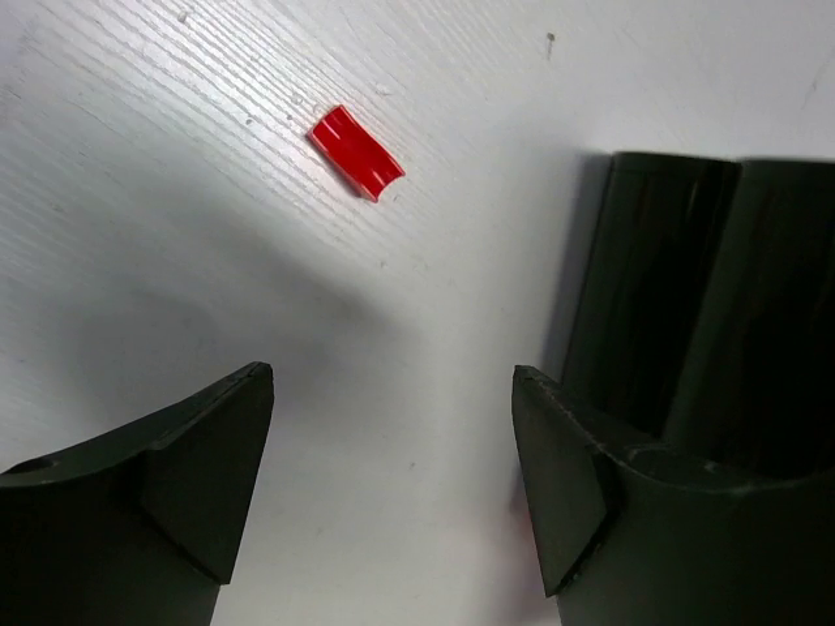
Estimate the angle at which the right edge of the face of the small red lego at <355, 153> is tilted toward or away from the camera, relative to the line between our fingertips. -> 6° away from the camera
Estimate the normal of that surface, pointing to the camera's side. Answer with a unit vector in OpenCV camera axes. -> (0.11, 0.16, -0.98)
